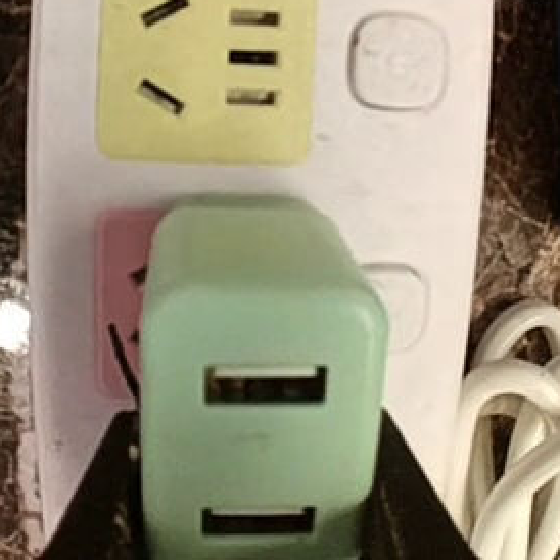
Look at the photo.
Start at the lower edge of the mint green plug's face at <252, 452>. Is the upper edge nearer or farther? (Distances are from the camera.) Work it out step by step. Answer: Normal (right, down, forward): [0.10, 0.29, -0.95]
Result: nearer
